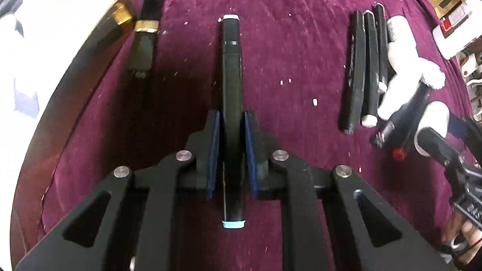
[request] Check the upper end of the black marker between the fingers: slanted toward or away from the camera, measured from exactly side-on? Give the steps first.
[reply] Ends: upper column 230, row 14; lower column 233, row 228
Axis, lower to upper (right, down, forward): x=-0.02, y=-0.99, z=0.10
Result: Away.
